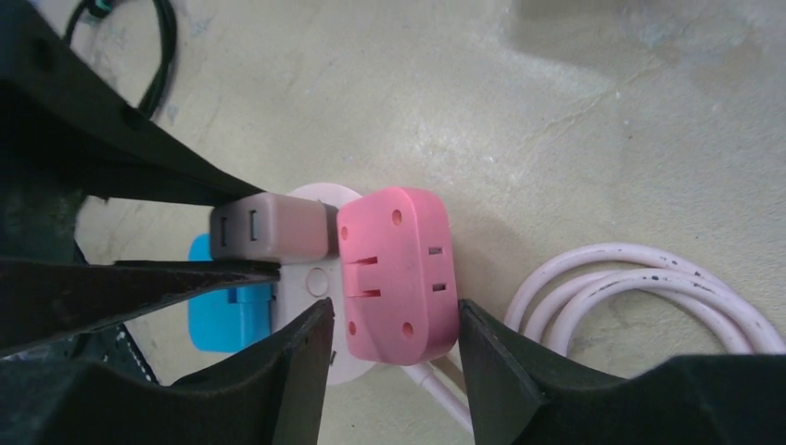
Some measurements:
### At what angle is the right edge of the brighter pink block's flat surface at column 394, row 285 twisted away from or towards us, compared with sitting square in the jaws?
towards us by 46°

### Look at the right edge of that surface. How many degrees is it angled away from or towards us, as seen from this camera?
towards us by 47°

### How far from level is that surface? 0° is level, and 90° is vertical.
16°

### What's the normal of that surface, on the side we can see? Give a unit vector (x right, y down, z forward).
x=-0.73, y=-0.03, z=-0.68

